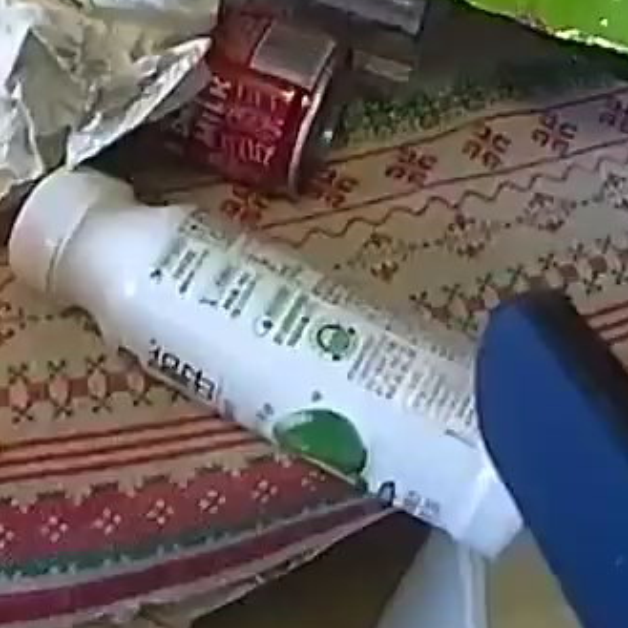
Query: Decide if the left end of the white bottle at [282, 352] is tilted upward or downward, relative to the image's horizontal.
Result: Upward.
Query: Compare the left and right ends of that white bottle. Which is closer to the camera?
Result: The right end.
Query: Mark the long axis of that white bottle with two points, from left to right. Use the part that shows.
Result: [28, 193] and [537, 503]
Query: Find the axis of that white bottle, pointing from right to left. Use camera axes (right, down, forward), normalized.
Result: x=-0.84, y=-0.51, z=0.18
